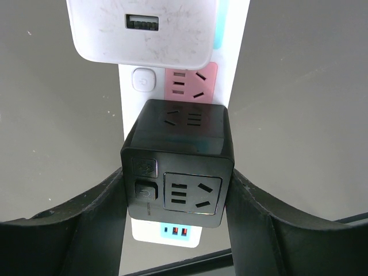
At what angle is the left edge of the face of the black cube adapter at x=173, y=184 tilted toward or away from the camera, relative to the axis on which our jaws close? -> away by 4°
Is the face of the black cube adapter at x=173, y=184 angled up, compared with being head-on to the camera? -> no
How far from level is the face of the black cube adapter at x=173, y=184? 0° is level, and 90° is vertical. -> 3°
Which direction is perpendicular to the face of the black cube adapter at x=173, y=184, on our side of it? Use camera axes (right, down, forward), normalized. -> (-0.07, 0.54, -0.84)
